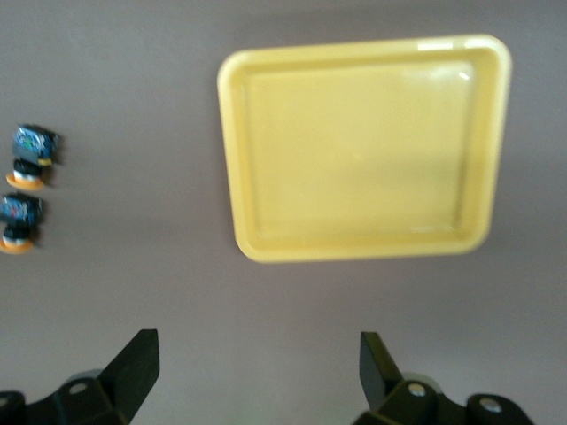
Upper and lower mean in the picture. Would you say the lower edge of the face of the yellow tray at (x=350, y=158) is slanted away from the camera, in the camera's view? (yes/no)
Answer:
yes
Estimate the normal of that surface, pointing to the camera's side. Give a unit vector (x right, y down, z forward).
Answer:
[-0.03, 0.32, -0.95]
